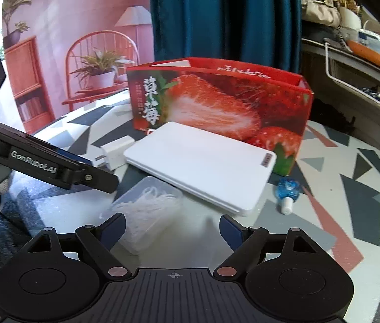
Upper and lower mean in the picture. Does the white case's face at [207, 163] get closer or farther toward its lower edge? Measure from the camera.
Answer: closer
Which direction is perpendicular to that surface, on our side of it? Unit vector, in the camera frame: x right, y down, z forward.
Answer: x=-0.04, y=-0.79, z=-0.62
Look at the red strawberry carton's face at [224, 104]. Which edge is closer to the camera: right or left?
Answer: right
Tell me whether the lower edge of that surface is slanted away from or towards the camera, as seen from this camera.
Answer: away
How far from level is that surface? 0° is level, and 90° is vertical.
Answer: 90 deg
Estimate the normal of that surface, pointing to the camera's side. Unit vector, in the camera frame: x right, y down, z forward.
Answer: x=-0.50, y=0.49, z=-0.71
